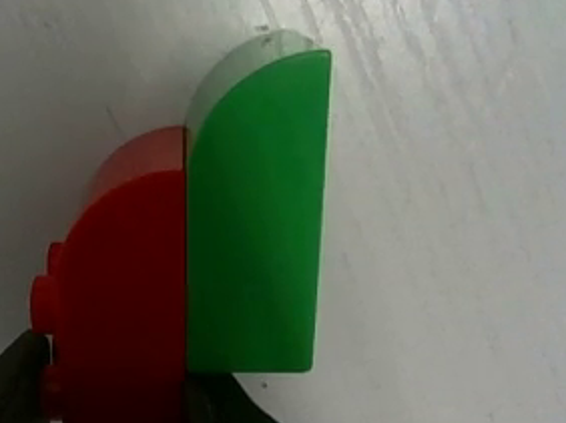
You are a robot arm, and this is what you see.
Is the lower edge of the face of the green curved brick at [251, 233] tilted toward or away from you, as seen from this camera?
away
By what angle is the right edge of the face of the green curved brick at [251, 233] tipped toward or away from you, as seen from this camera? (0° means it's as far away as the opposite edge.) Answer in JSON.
{"direction": "away", "degrees": 2}
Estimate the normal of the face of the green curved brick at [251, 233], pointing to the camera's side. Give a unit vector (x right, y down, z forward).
(0.07, 0.27, -0.96)
